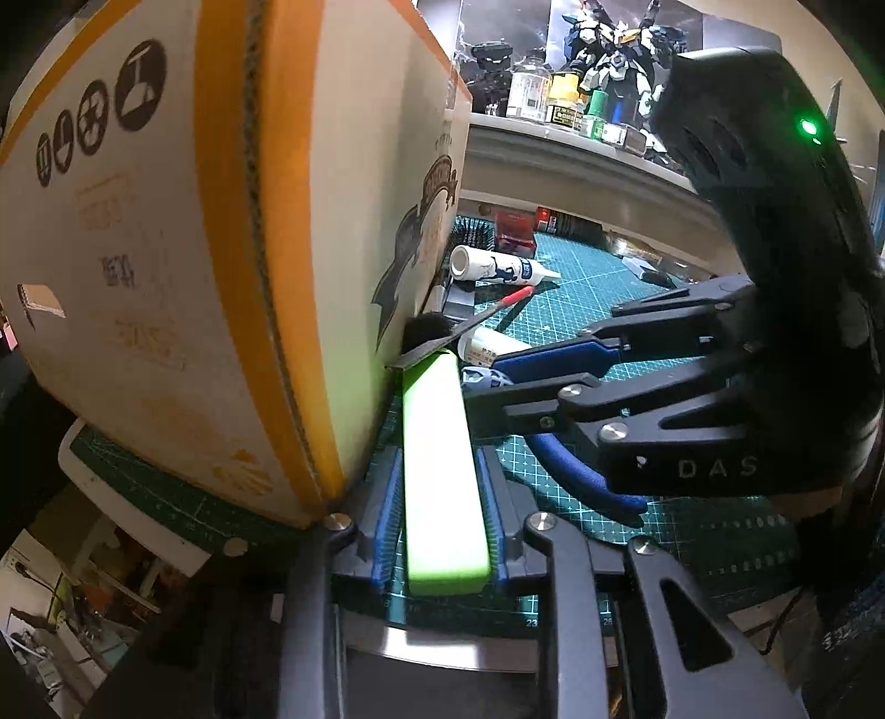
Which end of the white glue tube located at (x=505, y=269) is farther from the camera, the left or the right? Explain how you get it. Ends: right (x=560, y=278); left (x=449, y=262)
Axis, left to right (right, down, forward): (0.89, -0.03, 0.45)
Result: the right end
